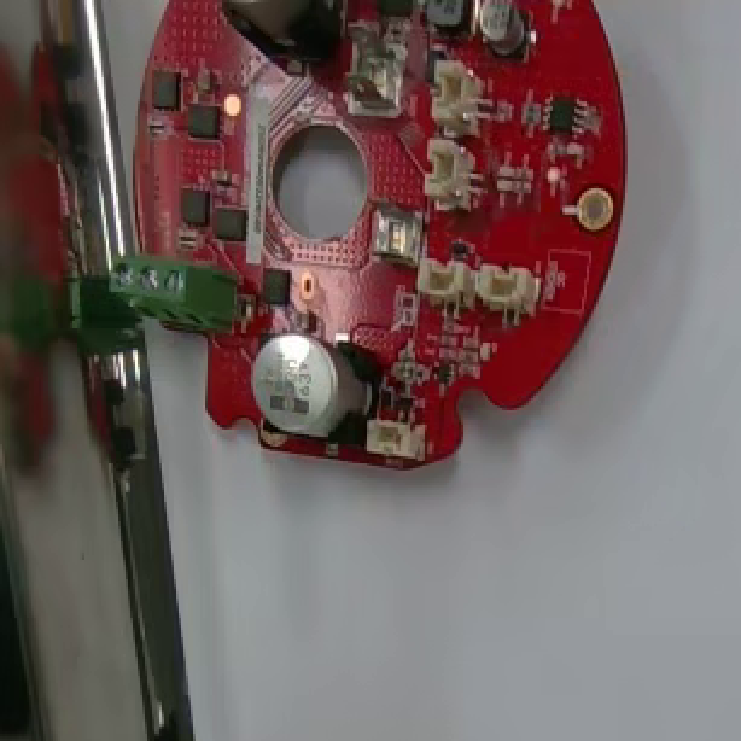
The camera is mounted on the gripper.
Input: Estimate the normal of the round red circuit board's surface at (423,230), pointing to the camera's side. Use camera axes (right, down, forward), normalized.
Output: [-0.41, -0.13, -0.90]
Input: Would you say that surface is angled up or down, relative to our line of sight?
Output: Up.
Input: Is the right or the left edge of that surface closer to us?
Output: The right edge.
